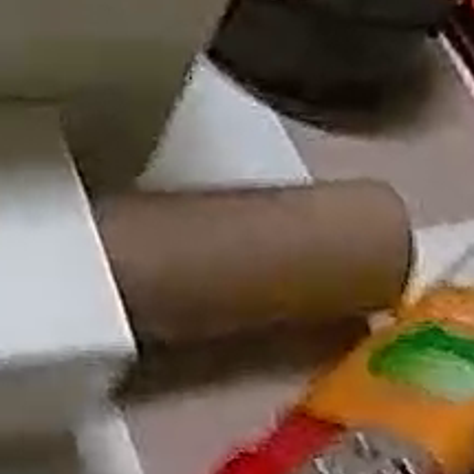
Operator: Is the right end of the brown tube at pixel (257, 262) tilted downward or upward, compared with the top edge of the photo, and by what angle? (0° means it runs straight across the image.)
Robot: Up by 5°
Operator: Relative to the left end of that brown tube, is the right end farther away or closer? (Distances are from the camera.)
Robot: Farther away
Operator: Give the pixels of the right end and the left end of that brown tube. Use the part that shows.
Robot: (413, 249) and (100, 275)
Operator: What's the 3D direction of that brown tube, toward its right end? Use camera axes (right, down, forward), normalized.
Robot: x=0.86, y=-0.07, z=0.51
